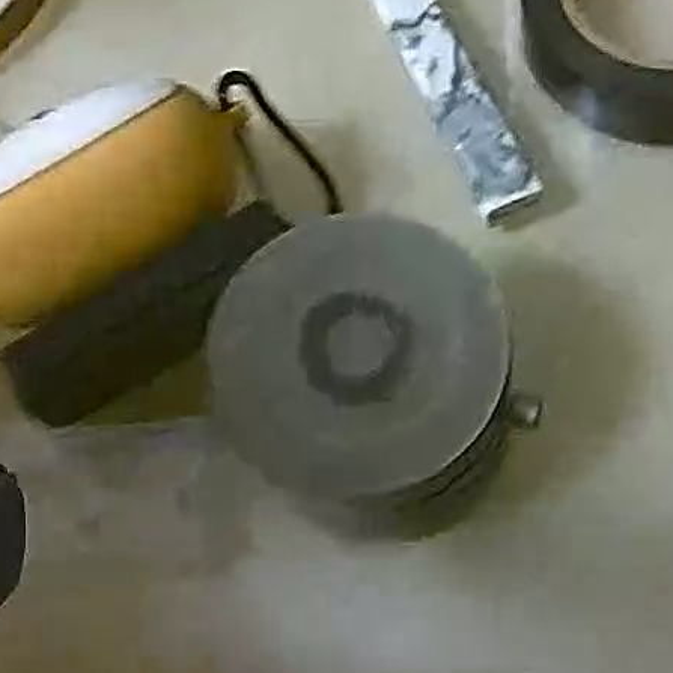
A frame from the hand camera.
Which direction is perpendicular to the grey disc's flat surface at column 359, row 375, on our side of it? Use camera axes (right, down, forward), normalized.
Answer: x=-0.15, y=-0.37, z=-0.91
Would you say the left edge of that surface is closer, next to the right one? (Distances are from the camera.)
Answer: no
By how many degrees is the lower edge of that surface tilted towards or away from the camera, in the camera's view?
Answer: towards by 20 degrees
